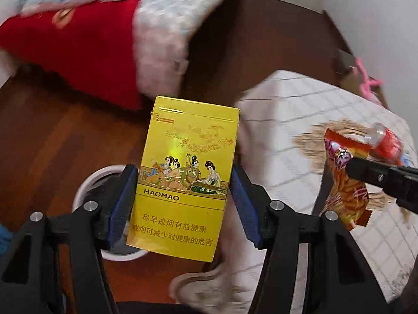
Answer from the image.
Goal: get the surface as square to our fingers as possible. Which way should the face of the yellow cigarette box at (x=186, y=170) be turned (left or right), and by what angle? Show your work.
Normal (right, down, forward): [0.04, -0.15, -0.99]
Fingers: [-0.13, -0.46, 0.88]
Result: Turn it right by 7°
